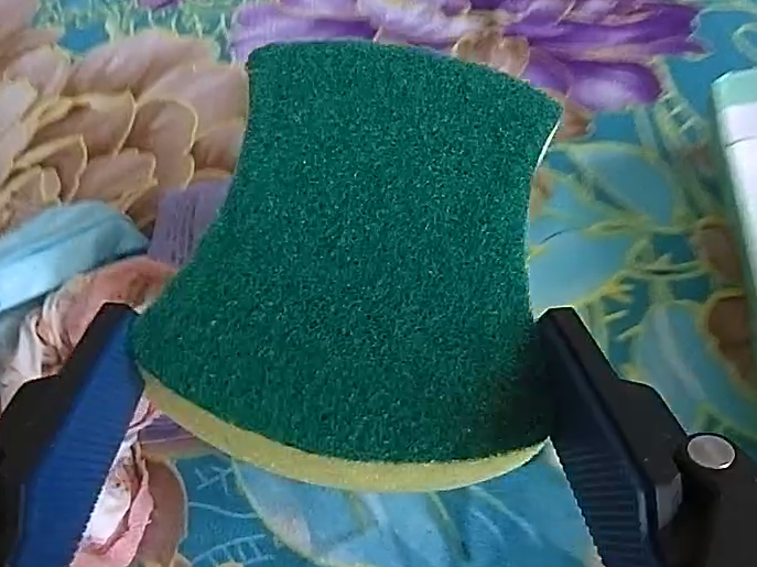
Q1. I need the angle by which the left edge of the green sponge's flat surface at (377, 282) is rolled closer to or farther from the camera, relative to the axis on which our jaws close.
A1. 1 deg closer

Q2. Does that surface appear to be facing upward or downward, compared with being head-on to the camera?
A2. Up

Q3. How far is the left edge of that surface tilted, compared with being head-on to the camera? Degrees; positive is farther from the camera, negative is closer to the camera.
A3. -5

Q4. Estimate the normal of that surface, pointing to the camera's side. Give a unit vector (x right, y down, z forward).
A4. x=0.08, y=-0.41, z=-0.91

